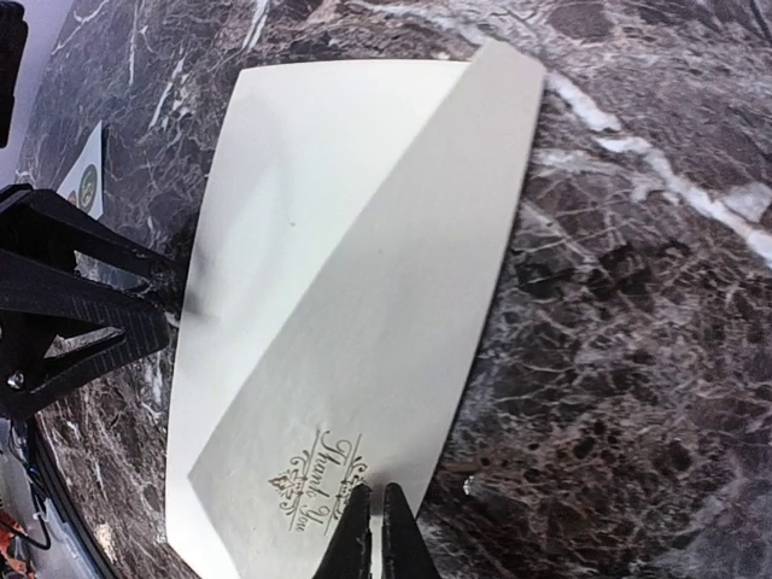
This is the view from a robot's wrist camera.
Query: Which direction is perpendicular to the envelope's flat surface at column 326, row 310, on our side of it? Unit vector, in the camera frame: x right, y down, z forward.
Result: x=-0.50, y=-0.04, z=-0.87
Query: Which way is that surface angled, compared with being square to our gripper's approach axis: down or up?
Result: up
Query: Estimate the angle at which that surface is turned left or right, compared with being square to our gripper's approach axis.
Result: 34 deg left
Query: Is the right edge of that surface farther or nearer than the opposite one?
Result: nearer
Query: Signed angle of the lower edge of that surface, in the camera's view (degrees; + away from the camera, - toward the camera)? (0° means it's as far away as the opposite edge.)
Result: 0
